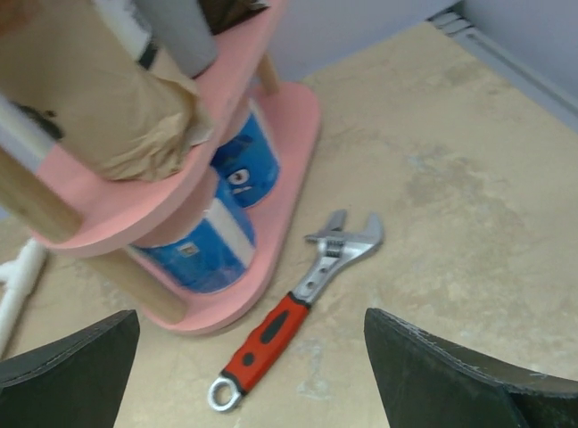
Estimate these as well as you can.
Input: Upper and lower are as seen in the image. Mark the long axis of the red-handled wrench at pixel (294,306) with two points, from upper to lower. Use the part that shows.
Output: (368,209) and (214,409)
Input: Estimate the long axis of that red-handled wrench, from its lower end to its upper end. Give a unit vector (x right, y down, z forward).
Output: (0.60, -0.72, 0.34)
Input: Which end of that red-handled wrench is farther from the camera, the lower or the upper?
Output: the upper end
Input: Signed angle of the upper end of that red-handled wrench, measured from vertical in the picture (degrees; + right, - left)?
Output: 37
